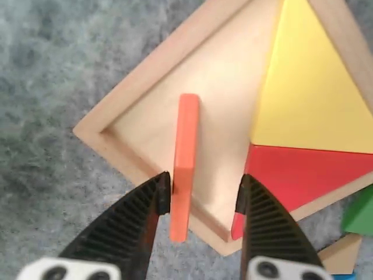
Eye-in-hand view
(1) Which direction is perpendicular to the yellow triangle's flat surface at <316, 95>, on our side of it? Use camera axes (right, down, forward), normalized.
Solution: [-0.04, 0.47, -0.88]
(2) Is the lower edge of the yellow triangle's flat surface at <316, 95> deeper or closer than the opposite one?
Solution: Deeper
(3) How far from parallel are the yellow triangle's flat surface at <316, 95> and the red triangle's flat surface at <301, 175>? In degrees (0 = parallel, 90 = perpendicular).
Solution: 2 deg
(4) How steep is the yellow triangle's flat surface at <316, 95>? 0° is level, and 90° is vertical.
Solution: 2 deg
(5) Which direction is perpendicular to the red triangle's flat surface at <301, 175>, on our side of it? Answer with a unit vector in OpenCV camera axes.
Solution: [-0.06, 0.48, -0.87]
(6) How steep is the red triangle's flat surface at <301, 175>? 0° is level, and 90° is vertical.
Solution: 1 deg
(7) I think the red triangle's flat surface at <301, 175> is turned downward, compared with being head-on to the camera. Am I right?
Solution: Yes
